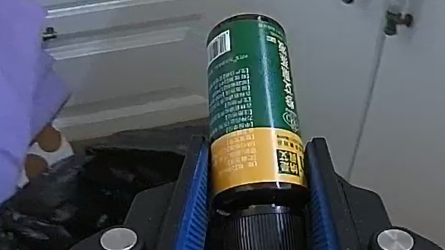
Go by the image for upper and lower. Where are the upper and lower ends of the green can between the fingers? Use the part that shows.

(240,15) and (265,208)

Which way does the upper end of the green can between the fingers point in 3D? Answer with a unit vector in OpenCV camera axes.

x=-0.08, y=-0.89, z=0.44

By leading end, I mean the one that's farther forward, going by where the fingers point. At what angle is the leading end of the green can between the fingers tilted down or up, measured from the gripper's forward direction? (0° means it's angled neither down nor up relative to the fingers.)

39° up

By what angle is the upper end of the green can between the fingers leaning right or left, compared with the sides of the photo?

8° left

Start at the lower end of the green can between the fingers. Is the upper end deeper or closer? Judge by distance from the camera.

deeper

